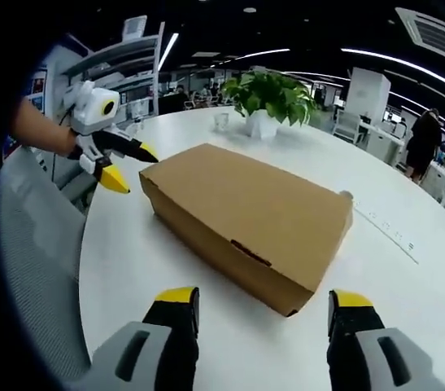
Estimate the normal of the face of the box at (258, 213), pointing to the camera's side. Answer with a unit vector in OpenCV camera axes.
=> (-0.05, -0.81, -0.59)
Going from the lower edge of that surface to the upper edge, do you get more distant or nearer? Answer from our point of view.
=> More distant.
